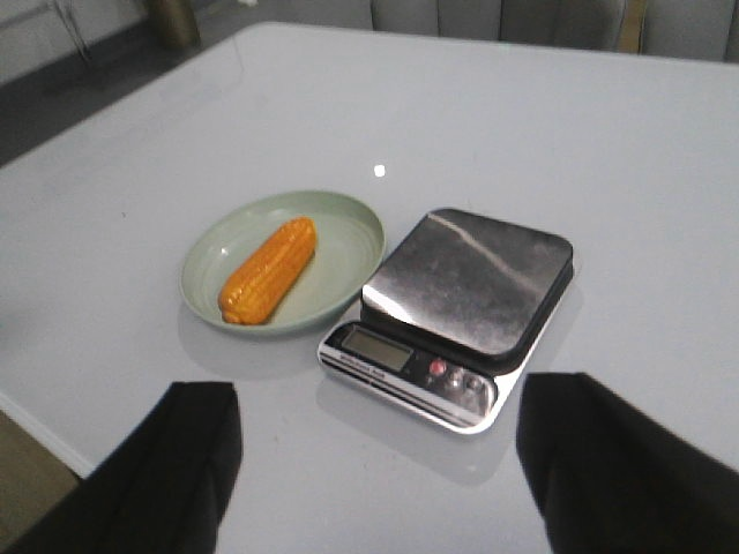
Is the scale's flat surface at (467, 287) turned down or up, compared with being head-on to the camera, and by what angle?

46° up

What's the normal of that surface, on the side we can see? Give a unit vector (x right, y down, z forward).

[-0.15, -0.73, -0.67]

